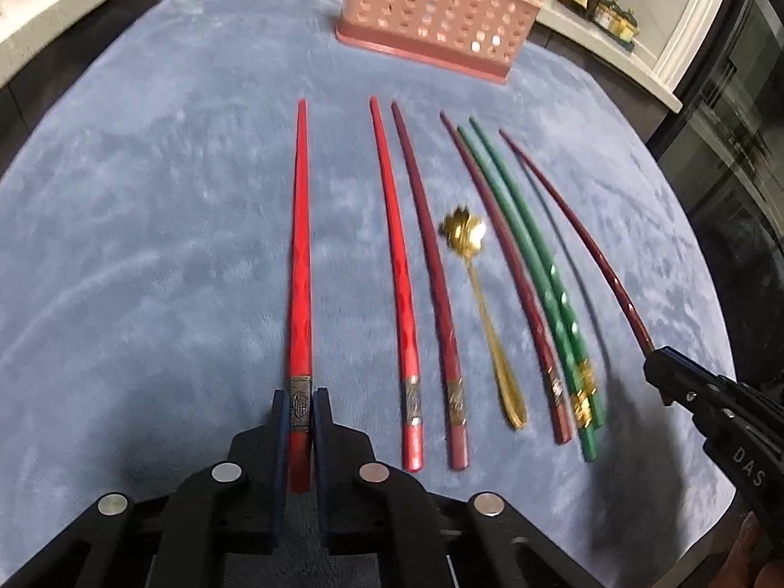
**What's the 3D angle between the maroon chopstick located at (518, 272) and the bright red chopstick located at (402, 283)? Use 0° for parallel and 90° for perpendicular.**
7 deg

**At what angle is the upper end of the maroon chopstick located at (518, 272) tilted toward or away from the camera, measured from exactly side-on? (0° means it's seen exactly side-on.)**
away by 28 deg

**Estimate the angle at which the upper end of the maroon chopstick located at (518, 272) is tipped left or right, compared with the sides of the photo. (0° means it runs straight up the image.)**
left by 20 deg

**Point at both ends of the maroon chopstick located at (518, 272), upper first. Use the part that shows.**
(441, 111) and (564, 443)

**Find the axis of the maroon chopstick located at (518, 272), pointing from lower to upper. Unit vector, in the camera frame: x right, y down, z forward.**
(-0.19, -0.88, 0.42)

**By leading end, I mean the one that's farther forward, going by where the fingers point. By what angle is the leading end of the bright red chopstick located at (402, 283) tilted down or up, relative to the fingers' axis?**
up by 49 deg

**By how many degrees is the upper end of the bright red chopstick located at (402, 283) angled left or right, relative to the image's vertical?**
left by 6 deg

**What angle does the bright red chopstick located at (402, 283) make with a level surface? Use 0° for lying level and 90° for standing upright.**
0 deg

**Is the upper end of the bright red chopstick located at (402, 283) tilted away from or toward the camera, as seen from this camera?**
away

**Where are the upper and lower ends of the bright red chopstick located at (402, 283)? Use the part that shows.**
(372, 97) and (413, 471)

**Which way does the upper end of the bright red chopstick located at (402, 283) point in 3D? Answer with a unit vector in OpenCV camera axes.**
(-0.08, -0.89, 0.45)

